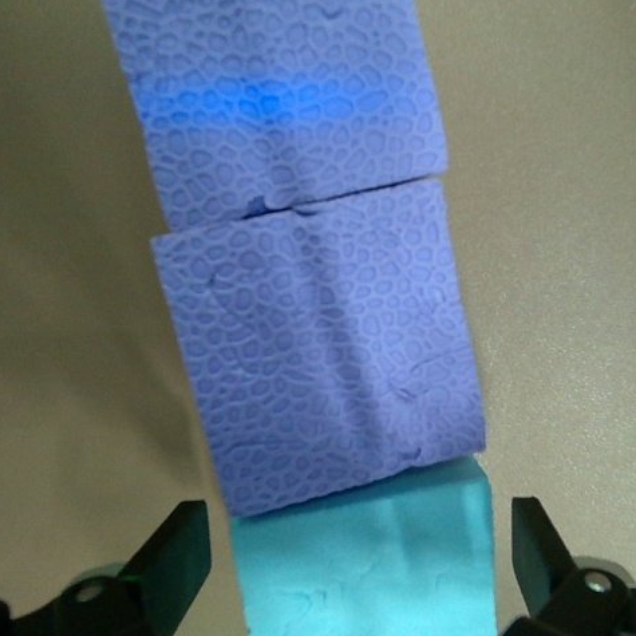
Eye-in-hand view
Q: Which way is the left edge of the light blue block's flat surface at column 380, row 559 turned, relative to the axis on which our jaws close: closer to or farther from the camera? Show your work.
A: Normal (right, down, forward): (0.01, 0.16, -0.99)
Line between the fingertips: (0.99, -0.01, -0.14)
Result: closer
